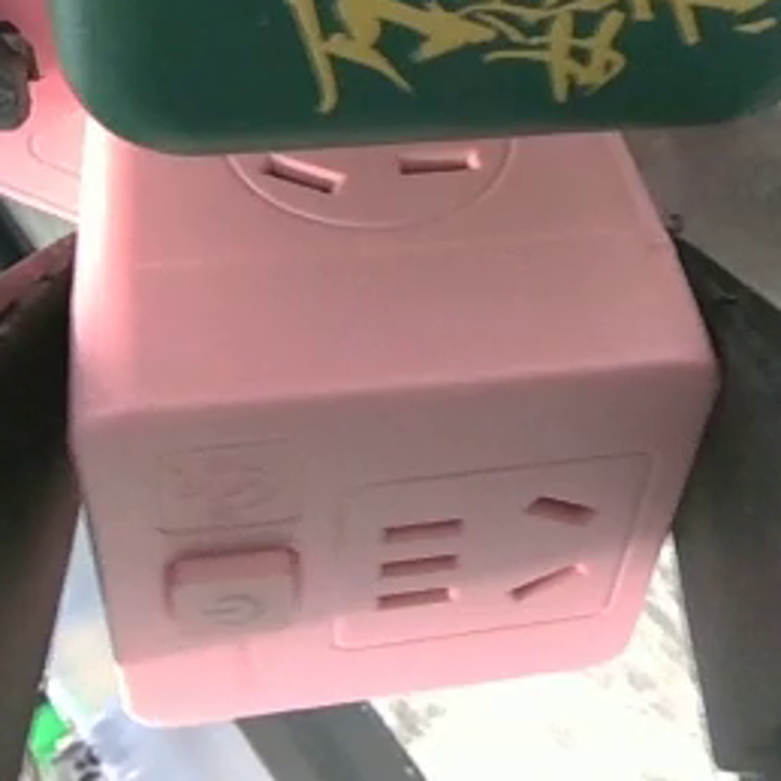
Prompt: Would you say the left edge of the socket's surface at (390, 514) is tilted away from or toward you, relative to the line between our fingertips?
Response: Toward.

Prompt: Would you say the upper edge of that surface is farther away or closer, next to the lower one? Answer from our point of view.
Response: Closer.

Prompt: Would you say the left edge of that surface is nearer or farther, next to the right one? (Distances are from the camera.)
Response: Nearer.

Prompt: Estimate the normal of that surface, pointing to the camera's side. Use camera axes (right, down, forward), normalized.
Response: [0.16, 0.75, -0.65]

